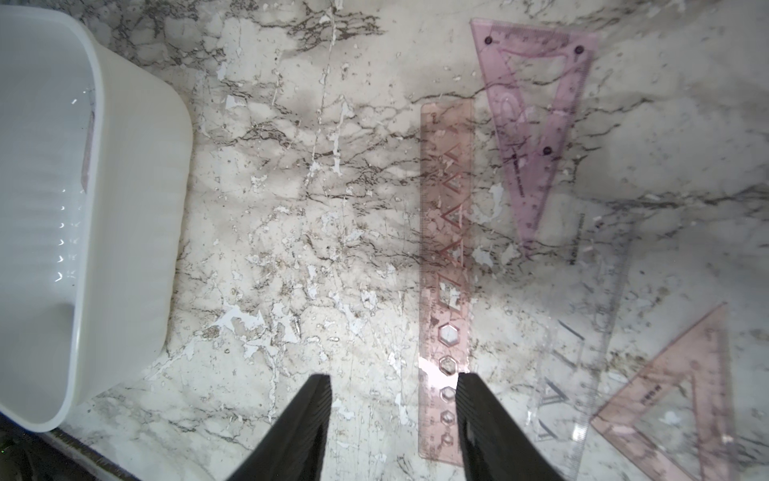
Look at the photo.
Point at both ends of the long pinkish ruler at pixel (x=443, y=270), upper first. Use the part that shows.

(x=450, y=101) and (x=436, y=460)

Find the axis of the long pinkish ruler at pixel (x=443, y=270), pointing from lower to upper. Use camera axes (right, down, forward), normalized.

[0.03, -1.00, -0.06]

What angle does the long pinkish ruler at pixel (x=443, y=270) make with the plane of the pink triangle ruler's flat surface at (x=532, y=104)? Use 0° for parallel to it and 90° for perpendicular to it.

0°

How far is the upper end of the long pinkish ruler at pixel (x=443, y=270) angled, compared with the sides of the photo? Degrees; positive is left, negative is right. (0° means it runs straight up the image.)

-2

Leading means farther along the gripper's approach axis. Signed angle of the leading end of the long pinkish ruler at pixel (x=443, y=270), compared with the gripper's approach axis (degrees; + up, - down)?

67

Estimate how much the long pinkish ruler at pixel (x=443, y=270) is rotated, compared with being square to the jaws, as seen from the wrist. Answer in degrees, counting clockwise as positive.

1

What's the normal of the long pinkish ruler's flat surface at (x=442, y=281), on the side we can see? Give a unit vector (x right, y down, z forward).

[-0.25, 0.05, -0.97]

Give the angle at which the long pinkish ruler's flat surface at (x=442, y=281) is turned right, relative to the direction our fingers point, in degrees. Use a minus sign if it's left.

-15

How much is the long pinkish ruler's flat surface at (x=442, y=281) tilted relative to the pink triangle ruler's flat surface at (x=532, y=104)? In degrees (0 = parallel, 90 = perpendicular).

1°

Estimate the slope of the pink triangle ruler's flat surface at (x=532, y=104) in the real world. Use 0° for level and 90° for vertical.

0°

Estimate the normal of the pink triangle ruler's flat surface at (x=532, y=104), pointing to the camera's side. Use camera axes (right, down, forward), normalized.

[-0.27, 0.05, -0.96]

